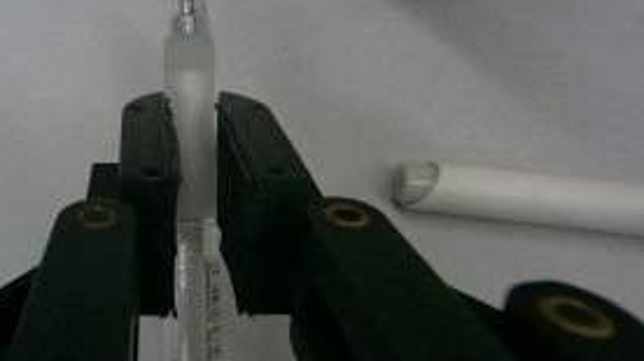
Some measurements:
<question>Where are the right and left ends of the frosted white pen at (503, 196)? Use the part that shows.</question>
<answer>(643, 208) and (395, 186)</answer>
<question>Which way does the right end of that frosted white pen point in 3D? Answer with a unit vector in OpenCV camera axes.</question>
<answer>(0.98, 0.07, 0.17)</answer>
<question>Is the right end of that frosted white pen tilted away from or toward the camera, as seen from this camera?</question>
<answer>Away</answer>
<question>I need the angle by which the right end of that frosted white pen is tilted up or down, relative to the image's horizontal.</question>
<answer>Down by 5°</answer>
